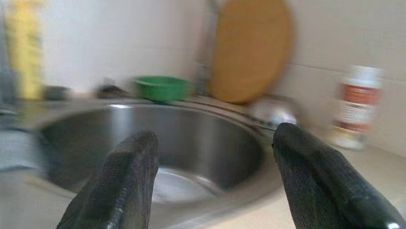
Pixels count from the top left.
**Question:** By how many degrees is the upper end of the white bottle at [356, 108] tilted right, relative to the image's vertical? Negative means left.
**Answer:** 16

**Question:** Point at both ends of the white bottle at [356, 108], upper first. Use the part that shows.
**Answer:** [368, 66] and [344, 147]

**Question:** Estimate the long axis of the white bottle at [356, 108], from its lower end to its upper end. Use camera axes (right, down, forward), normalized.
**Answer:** [0.16, -0.97, -0.20]

